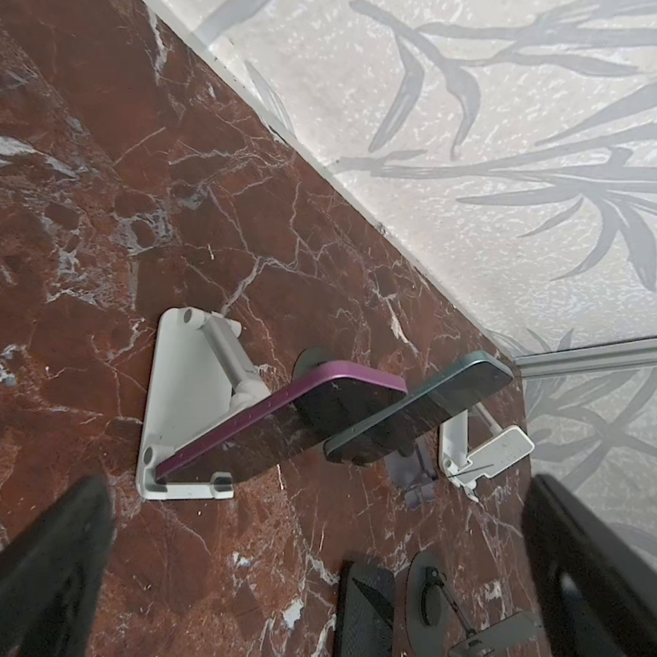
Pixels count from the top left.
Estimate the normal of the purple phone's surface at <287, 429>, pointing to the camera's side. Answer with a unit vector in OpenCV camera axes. (0.23, 0.87, -0.44)
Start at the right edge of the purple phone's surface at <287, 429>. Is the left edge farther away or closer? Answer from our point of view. Closer
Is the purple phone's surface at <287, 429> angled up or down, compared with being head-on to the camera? Down
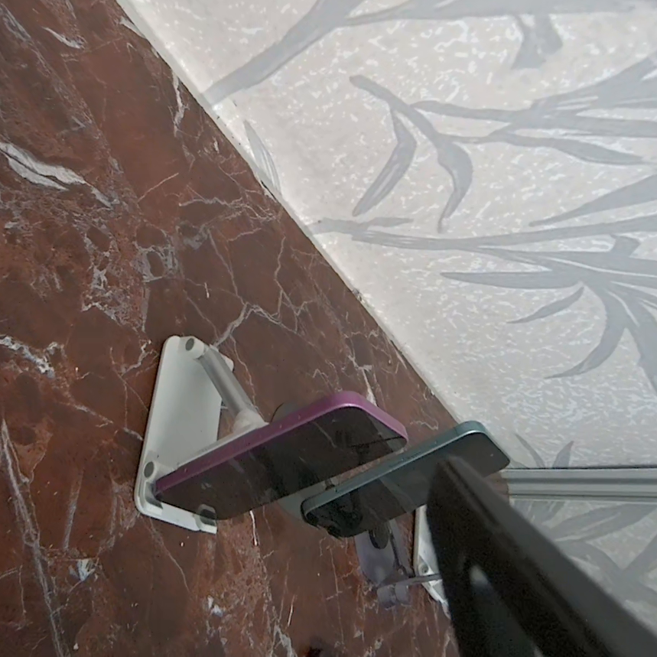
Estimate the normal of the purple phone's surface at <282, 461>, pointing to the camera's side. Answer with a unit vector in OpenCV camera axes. (0.21, 0.81, -0.55)
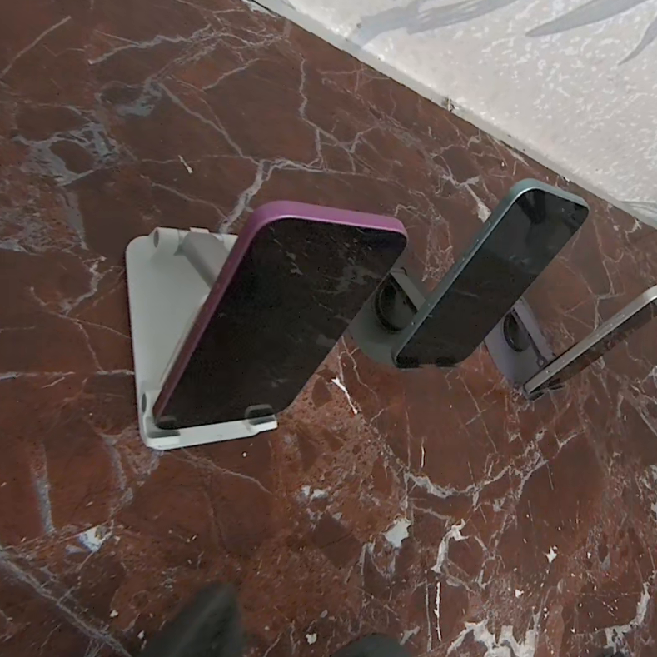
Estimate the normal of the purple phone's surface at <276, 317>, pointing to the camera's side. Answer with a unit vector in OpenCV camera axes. (0.31, 0.81, -0.49)
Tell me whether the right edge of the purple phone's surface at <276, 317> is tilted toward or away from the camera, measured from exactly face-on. Away
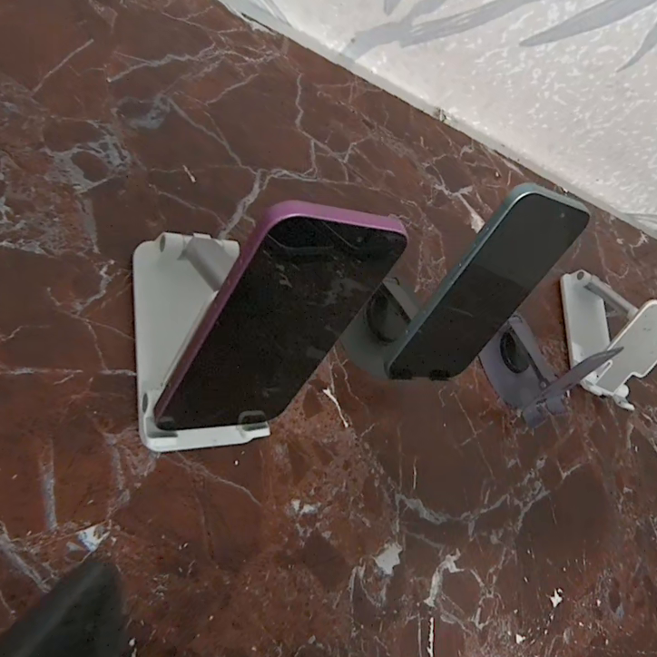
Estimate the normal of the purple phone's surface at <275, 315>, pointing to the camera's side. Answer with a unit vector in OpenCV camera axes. (0.32, 0.80, -0.51)
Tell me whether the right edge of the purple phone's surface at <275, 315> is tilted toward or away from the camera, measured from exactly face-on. Away
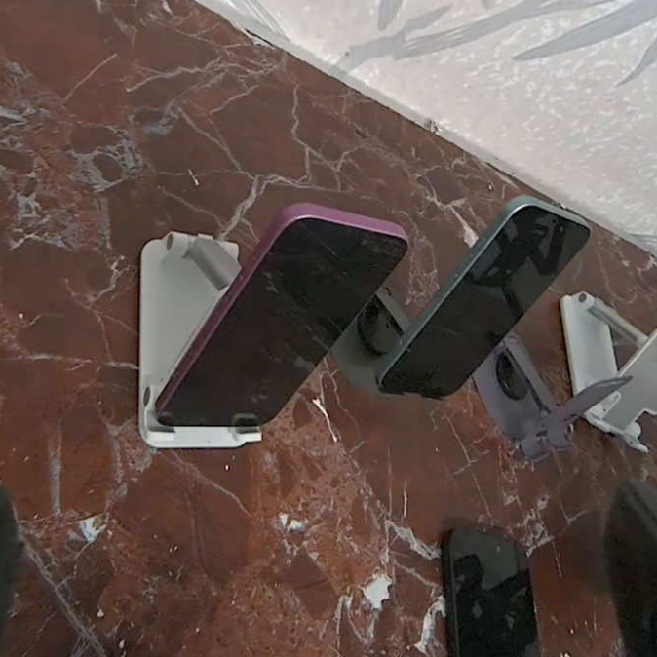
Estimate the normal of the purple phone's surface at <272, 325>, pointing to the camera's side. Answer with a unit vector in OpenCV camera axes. (0.31, 0.79, -0.52)
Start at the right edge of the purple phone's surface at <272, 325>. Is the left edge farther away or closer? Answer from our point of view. Closer
